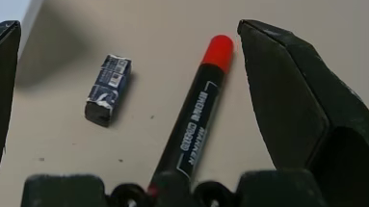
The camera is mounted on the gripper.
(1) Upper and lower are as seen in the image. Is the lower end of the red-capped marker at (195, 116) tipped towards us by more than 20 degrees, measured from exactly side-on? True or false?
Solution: true
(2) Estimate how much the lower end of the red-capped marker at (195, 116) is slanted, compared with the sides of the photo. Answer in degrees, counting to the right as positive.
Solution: -23
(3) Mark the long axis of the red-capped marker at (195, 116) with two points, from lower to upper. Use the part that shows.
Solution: (160, 199) and (228, 37)
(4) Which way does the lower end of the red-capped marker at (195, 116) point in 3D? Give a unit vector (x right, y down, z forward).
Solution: [-0.36, 0.76, -0.54]
